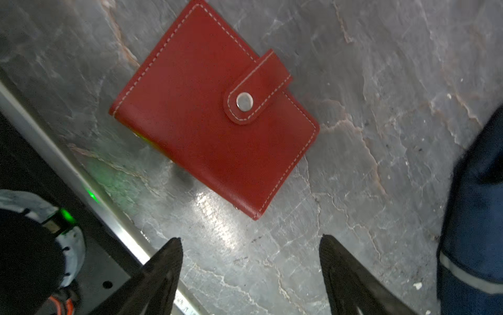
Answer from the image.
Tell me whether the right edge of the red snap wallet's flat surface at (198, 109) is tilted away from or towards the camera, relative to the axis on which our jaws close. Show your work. Normal (right, down, forward): (0.19, 0.20, -0.96)
Line between the fingertips: (1.00, 0.00, 0.02)
Result: Away from the camera.
